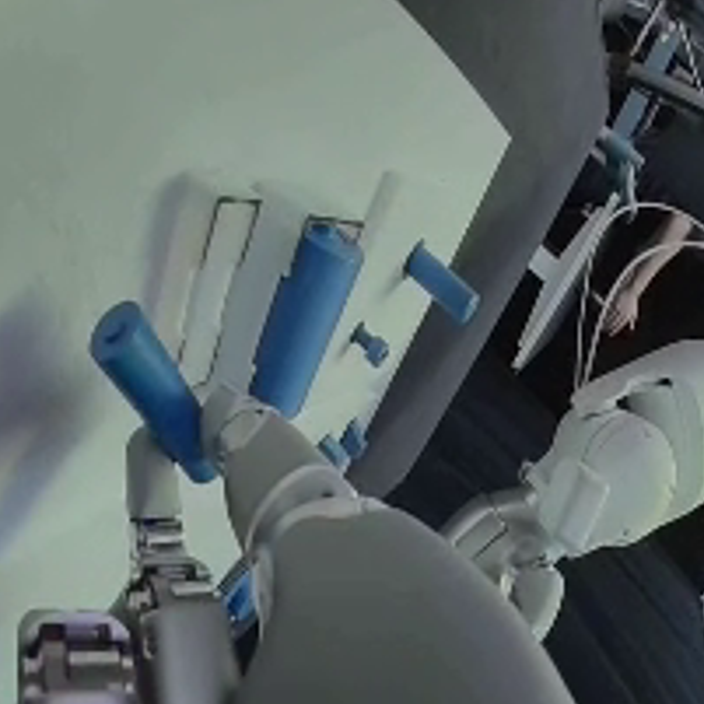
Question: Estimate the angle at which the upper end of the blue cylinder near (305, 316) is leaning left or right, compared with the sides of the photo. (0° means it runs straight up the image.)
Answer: right by 23°

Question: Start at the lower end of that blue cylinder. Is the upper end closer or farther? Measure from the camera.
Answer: closer

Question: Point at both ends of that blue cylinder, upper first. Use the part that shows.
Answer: (344, 225) and (268, 406)

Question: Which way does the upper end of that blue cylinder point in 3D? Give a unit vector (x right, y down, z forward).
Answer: [0.48, -0.79, -0.38]

